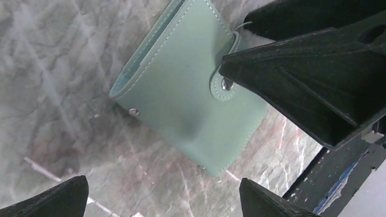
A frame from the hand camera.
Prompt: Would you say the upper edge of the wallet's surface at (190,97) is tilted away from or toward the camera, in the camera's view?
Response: Toward the camera

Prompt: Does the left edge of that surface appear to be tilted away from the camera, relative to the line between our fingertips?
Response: No

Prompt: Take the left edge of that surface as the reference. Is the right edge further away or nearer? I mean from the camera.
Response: Further away

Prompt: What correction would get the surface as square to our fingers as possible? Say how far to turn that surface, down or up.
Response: Turn it 29 deg down

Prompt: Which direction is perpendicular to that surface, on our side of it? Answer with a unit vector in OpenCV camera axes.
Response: x=0.54, y=0.19, z=-0.82

